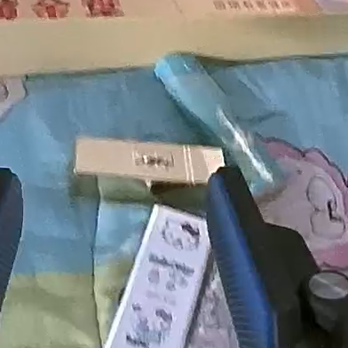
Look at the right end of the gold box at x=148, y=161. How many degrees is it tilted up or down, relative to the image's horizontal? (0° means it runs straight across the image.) down by 5°
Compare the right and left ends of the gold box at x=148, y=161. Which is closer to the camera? left
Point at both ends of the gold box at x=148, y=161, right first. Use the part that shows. x=223, y=167 and x=73, y=154
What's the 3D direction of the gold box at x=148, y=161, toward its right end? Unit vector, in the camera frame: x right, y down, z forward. x=0.96, y=0.08, z=0.26
